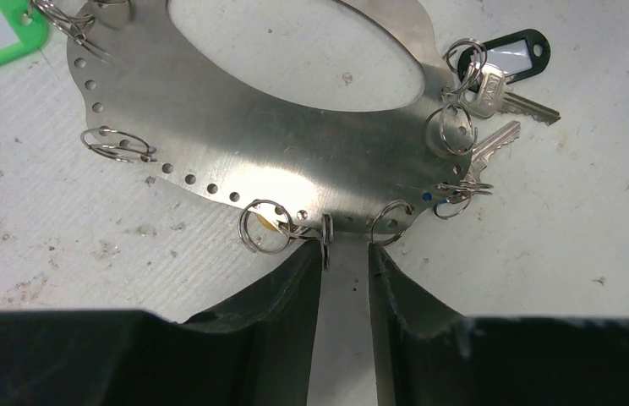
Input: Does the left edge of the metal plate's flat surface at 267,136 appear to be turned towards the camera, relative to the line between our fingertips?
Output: Yes
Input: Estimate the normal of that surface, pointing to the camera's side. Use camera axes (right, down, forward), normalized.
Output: x=0.03, y=-0.07, z=-1.00
